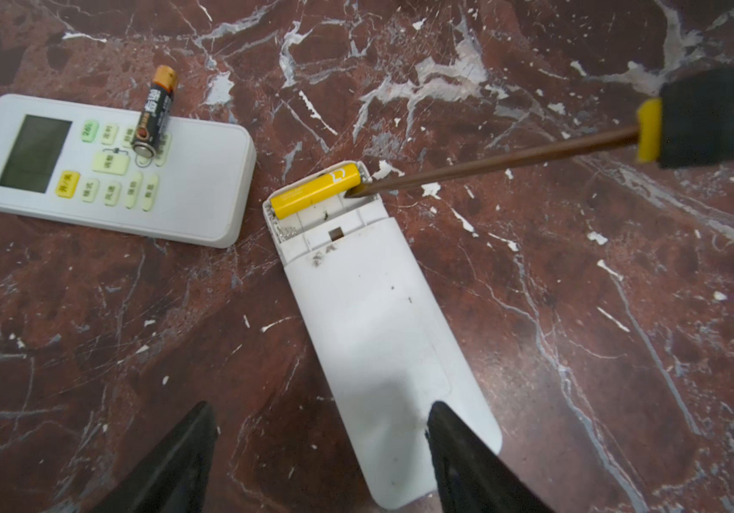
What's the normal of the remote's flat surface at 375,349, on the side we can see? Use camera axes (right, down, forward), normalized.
x=0.15, y=-0.21, z=-0.97
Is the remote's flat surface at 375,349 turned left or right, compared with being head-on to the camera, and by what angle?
10° right
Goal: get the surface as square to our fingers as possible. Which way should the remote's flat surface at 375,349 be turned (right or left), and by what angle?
turn it 1° right
